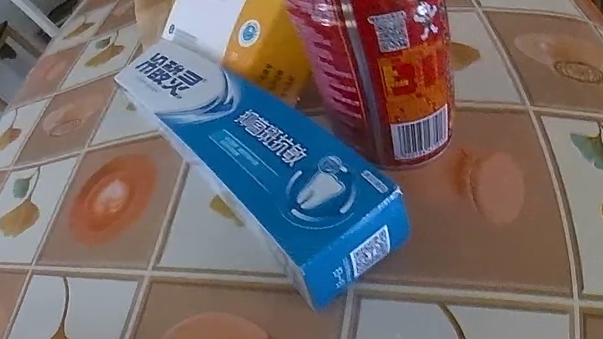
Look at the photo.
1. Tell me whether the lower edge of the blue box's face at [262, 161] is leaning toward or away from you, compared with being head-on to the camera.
Toward me.
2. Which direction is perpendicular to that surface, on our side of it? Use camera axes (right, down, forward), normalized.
x=-0.24, y=-0.64, z=-0.73
